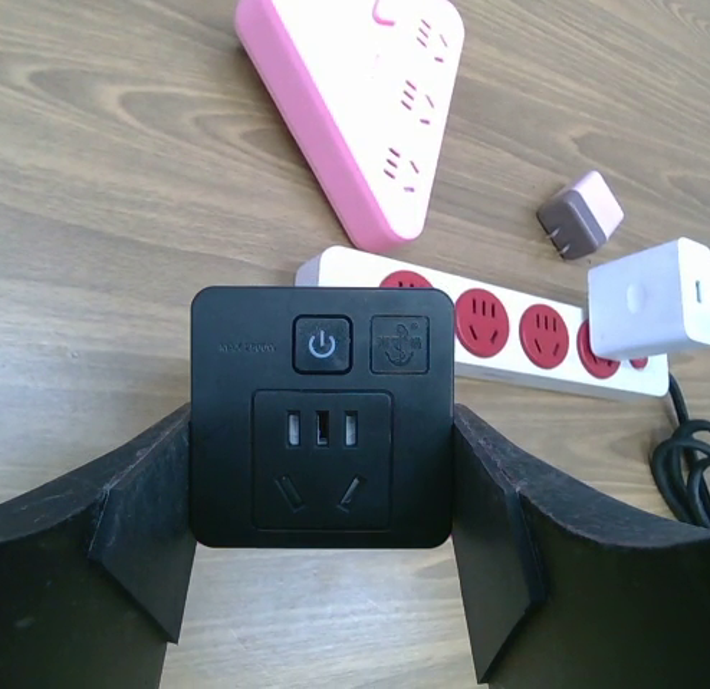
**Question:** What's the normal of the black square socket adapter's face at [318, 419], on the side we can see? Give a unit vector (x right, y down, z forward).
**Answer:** x=0.03, y=-0.06, z=-1.00

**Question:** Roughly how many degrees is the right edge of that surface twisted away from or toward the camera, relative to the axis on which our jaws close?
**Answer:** 2° away.

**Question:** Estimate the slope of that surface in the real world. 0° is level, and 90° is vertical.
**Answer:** 27°.

